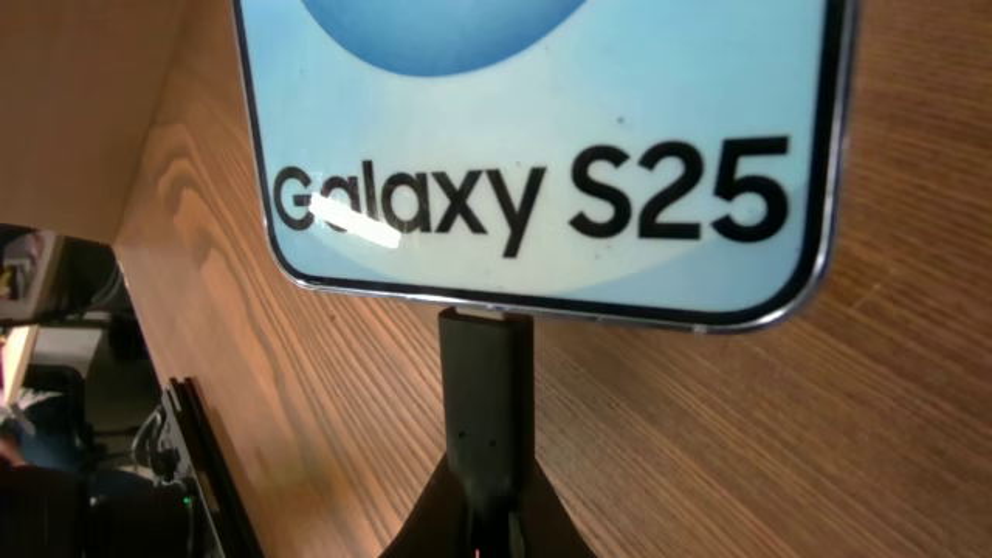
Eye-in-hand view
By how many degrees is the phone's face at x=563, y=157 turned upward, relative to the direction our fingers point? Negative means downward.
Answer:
5
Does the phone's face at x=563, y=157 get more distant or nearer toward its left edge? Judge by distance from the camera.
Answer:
more distant
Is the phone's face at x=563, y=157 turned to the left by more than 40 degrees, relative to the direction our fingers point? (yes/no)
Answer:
no
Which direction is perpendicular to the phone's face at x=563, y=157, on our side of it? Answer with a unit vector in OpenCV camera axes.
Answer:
(-0.43, 0.29, -0.86)
